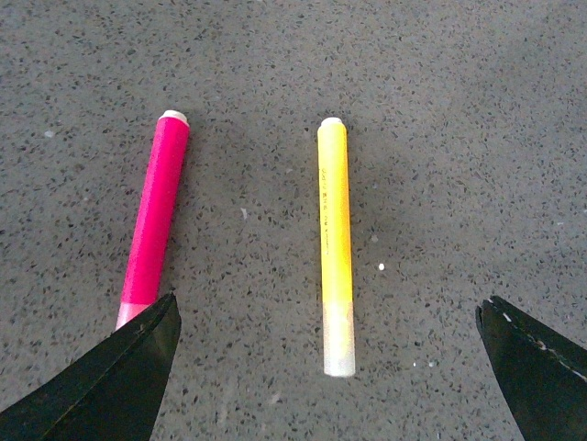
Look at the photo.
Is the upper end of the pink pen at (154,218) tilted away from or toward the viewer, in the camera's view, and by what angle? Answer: 9° away
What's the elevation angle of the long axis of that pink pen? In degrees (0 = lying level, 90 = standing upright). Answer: 1°
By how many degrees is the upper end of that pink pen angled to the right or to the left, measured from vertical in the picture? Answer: 11° right
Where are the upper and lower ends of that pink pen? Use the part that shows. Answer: (175,111) and (132,329)
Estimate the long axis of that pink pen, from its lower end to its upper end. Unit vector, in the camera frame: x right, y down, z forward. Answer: (0.12, -0.97, 0.20)
